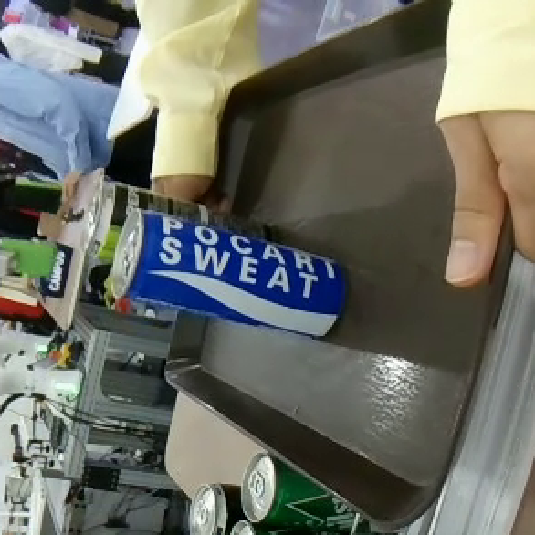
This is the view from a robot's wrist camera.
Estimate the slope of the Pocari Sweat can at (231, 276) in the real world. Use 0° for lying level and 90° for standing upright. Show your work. Ends: right (344, 306); left (117, 249)
Axis, left to right (right, down, forward): [0.91, 0.25, 0.34]
Up: [-0.85, -0.25, -0.46]
Result: 83 deg
